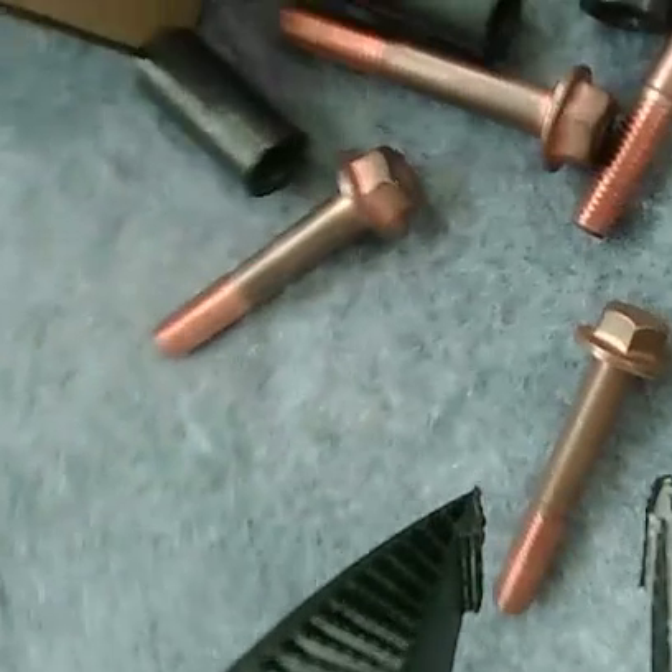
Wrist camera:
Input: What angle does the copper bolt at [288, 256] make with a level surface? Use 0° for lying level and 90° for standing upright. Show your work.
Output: Ends: left [160, 350]; right [409, 166]
Axis, right to left (right, down, forward): x=-0.69, y=0.47, z=0.55
Up: x=-0.46, y=0.11, z=-0.88
Result: 7°
